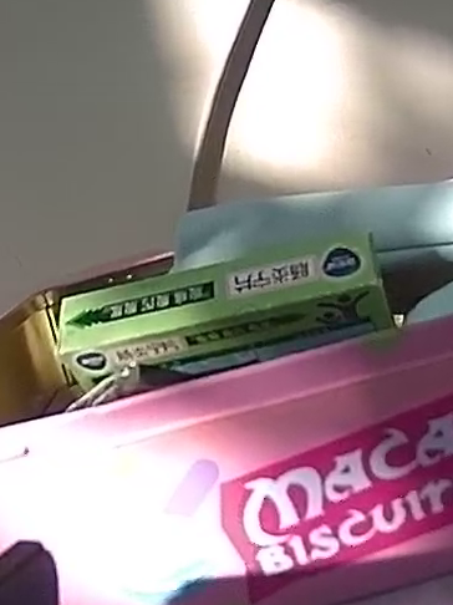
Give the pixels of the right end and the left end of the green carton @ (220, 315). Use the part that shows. (384, 284) and (57, 348)
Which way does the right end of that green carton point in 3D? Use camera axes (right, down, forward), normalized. [0.96, -0.19, -0.18]
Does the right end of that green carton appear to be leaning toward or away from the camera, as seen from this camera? toward
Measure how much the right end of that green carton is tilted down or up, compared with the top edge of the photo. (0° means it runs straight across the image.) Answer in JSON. {"direction": "up", "degrees": 11}
